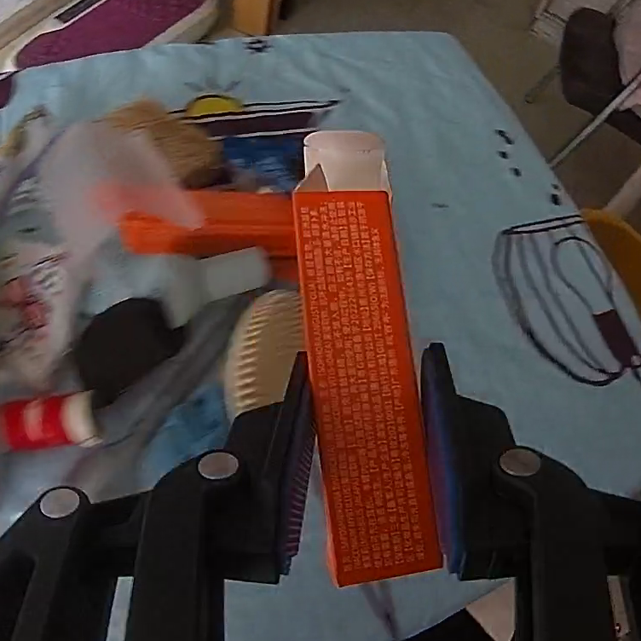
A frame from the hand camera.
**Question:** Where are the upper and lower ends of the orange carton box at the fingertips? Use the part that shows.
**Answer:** (334, 131) and (390, 581)

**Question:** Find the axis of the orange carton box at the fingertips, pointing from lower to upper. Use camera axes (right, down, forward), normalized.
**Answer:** [-0.10, -0.97, 0.22]

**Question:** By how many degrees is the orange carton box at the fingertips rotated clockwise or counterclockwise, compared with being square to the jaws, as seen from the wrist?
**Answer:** 9° CCW.

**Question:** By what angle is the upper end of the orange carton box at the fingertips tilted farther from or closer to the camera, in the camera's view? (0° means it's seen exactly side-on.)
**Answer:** 10° farther.

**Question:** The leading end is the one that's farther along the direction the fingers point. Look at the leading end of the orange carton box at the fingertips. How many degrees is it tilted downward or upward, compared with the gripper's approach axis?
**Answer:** 53° up.

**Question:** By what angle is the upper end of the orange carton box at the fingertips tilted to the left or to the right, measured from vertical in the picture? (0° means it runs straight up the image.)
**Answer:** 7° left.

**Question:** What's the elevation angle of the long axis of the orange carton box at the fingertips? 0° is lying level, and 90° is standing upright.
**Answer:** 11°.

